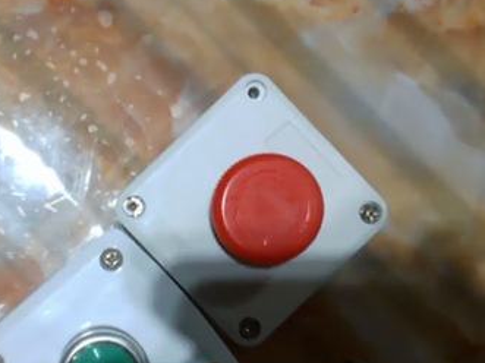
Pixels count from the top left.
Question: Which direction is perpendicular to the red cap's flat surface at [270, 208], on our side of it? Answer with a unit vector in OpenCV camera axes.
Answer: (0.20, -0.05, -0.98)

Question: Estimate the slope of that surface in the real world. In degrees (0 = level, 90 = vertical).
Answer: 2°

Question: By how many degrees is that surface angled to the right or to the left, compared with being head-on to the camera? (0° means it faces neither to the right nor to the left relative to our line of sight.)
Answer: 14° right

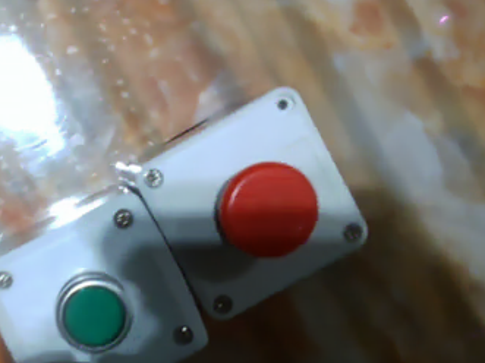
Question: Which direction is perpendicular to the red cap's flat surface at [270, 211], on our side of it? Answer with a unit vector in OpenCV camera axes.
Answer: (0.24, 0.05, -0.97)

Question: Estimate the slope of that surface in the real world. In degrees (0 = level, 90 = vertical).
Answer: 2°

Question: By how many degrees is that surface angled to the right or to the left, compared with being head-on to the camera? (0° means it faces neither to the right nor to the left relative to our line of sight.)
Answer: 16° right

